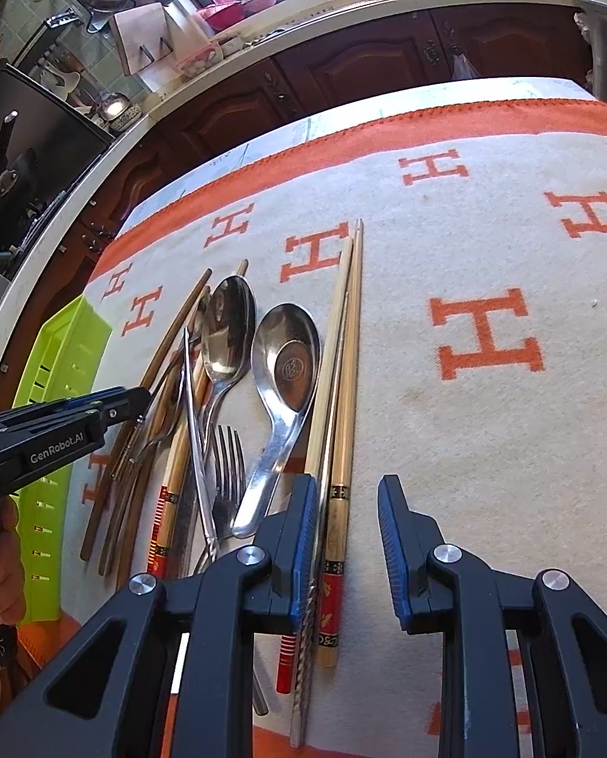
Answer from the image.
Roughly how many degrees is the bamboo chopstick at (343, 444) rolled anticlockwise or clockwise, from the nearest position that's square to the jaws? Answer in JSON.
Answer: {"direction": "clockwise", "degrees": 5}
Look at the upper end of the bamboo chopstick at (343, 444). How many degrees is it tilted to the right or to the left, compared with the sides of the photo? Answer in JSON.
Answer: {"direction": "right", "degrees": 4}
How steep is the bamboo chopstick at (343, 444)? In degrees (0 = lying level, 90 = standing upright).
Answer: 1°.
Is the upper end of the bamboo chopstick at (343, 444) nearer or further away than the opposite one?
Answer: Further away.
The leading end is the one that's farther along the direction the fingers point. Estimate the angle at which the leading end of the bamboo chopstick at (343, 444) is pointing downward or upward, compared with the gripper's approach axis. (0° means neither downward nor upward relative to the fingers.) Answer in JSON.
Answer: {"direction": "up", "degrees": 52}
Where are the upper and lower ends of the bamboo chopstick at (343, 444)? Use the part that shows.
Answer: (360, 220) and (326, 667)
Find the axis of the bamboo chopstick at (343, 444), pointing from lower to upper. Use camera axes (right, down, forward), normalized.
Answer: [0.12, -0.89, 0.44]
